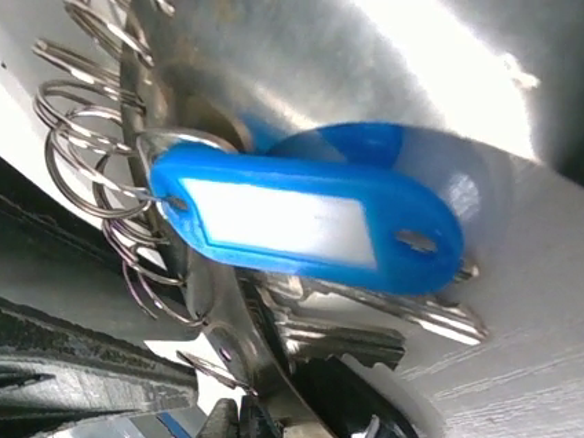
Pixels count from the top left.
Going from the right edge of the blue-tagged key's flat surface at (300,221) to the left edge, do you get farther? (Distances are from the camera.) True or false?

true

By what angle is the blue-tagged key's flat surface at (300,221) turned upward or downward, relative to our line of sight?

down by 39 deg

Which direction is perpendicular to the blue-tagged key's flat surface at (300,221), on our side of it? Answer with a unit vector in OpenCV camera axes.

[-0.38, 0.58, -0.72]

